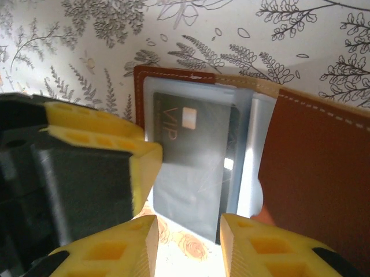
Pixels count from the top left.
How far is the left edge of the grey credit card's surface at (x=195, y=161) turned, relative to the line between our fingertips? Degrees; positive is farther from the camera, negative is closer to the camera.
34
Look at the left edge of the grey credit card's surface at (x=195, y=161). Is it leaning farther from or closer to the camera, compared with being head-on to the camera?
farther
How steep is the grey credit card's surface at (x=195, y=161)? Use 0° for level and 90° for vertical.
3°
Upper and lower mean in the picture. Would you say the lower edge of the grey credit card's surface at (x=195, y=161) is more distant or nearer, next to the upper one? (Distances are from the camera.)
more distant
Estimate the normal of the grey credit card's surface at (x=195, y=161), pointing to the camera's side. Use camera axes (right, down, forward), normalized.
[-0.56, 0.27, -0.78]
